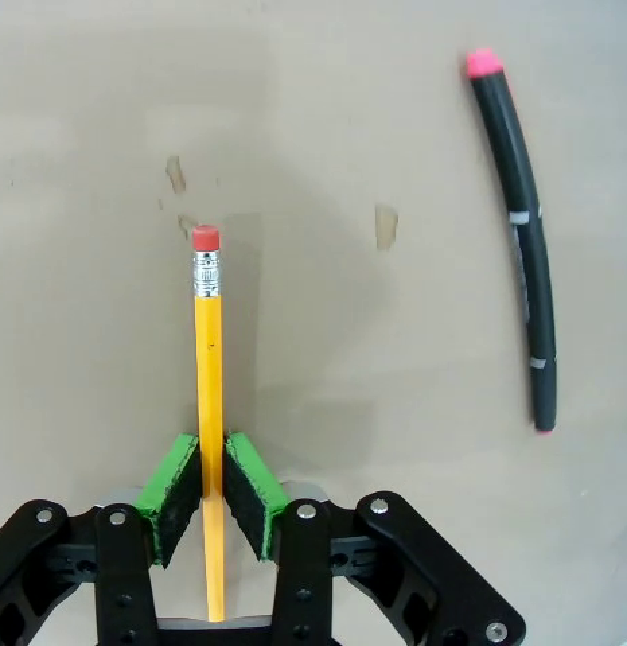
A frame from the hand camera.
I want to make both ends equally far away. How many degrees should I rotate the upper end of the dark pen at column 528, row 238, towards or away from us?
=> turn it away from us by 24°
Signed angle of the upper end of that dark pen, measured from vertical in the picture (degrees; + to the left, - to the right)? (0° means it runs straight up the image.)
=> 10
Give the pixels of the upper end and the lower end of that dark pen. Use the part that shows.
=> column 478, row 50 and column 545, row 431
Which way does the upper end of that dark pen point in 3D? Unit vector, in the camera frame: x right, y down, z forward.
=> x=-0.31, y=-0.86, z=-0.41
